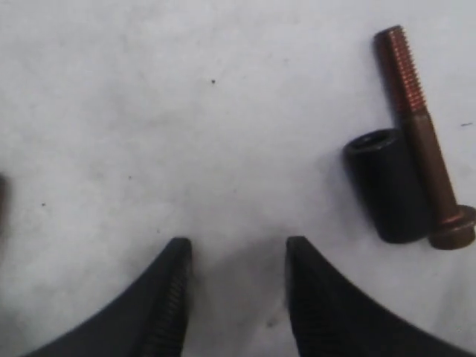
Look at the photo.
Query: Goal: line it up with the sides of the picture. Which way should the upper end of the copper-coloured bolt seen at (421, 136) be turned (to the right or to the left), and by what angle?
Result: Turn it 19 degrees to the right.
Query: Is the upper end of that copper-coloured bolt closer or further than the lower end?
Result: Closer.
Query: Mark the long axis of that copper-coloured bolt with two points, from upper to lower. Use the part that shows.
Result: (386, 30) and (459, 248)
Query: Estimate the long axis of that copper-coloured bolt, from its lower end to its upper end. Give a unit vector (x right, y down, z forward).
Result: (-0.36, -0.92, -0.14)
